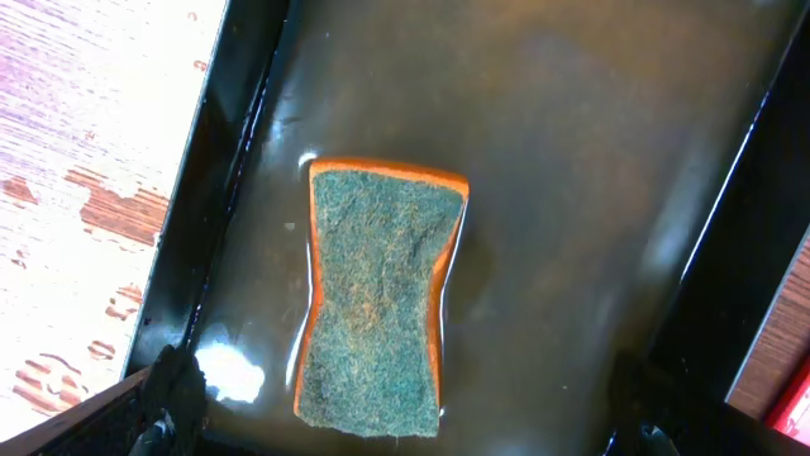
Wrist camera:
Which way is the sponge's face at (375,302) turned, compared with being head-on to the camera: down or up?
down
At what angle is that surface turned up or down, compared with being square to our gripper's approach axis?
19° up
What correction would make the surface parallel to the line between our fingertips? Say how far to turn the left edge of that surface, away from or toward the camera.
0°
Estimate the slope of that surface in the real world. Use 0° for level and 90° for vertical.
1°
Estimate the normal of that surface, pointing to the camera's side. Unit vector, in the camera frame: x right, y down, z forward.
(-0.01, 0.12, -0.99)
